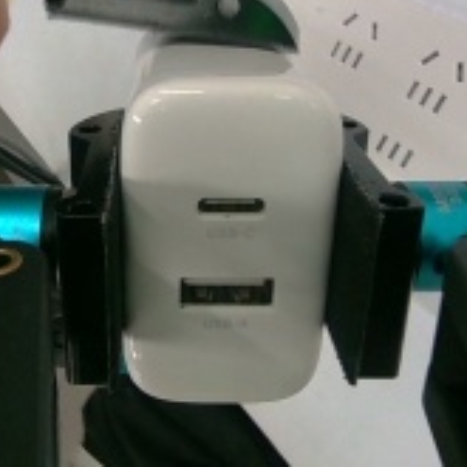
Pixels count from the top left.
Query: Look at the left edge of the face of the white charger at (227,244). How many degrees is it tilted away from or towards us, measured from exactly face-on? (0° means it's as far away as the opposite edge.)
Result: Towards us by 7°.
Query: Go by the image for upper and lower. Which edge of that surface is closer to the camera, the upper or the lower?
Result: The upper edge.
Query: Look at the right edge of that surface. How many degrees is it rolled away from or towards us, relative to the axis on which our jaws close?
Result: Towards us by 1°.
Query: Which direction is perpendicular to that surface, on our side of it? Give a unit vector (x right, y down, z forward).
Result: [0.12, 0.44, -0.89]
